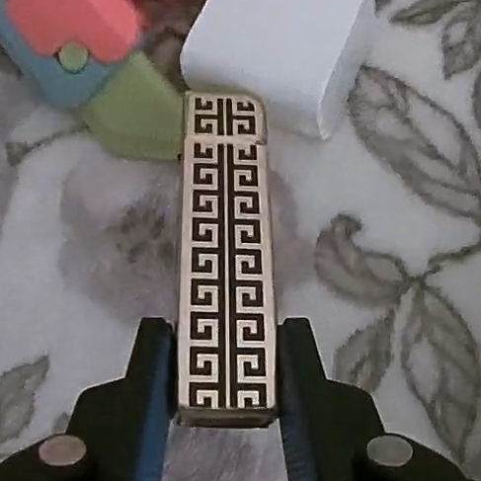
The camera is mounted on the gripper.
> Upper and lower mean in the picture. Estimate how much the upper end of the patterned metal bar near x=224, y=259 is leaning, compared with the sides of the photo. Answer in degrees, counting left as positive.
1
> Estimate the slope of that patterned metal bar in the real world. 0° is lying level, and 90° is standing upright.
15°
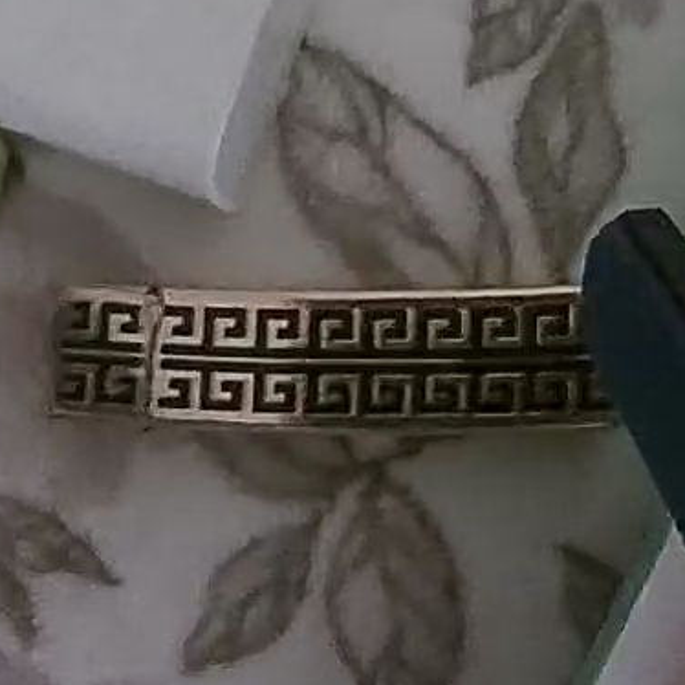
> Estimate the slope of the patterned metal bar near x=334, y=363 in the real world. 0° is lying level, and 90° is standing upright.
1°
